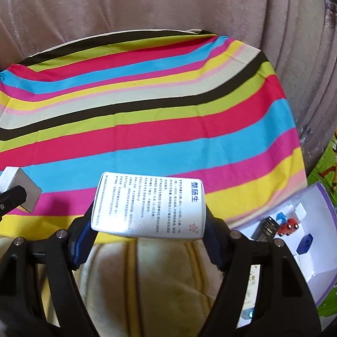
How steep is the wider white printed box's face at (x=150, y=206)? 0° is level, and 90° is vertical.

7 degrees

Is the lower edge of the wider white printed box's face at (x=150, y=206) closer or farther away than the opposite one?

Closer

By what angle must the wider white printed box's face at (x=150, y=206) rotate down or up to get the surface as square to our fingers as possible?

Turn it down by 45 degrees

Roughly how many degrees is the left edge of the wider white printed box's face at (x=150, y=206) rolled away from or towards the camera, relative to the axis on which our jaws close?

Away by 3 degrees

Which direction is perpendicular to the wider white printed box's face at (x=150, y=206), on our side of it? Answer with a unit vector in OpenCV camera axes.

(0.06, -0.45, -0.89)

